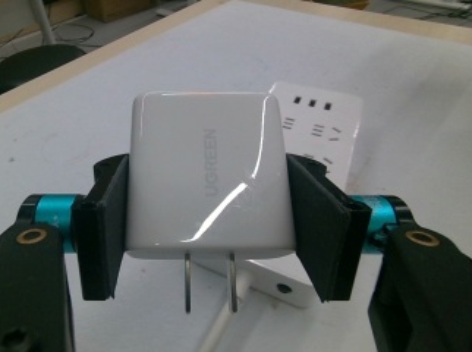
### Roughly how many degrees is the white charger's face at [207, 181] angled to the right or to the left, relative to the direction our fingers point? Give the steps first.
Normal (right, down, forward): [0.16, -0.34, -0.93]
Fingers: [-0.17, -0.30, 0.94]
Result: Left by 1°

